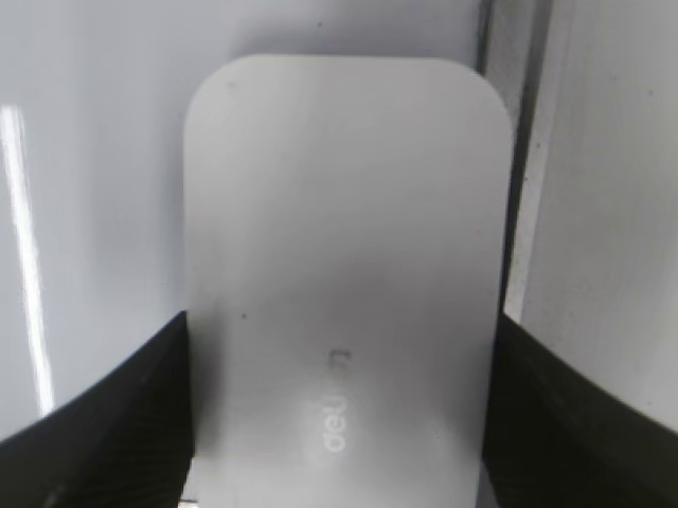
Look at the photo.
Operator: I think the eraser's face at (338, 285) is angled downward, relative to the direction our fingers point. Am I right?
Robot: No.
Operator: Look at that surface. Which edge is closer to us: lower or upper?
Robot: The upper edge.
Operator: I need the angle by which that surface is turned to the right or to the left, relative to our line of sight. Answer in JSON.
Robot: {"direction": "none", "degrees": 0}
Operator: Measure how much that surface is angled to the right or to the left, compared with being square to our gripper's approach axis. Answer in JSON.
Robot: {"direction": "left", "degrees": 1}
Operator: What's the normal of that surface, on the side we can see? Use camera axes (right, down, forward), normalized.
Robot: [0.00, 0.17, -0.98]
